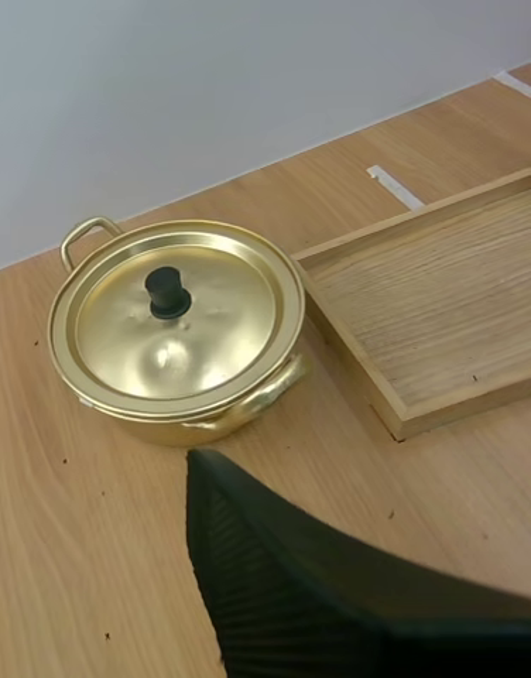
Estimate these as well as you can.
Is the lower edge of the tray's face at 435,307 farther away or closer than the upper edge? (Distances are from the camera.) Closer
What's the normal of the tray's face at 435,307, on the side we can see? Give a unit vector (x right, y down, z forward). (-0.04, -0.61, -0.79)
